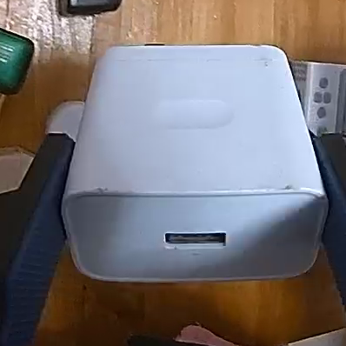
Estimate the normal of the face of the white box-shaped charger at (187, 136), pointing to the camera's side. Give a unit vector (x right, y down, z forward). [-0.02, -0.64, -0.77]
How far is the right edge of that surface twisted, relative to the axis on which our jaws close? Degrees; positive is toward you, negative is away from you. 1
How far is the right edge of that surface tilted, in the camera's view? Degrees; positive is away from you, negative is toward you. 0
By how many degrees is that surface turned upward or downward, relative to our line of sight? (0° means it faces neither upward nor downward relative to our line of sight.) 44° upward
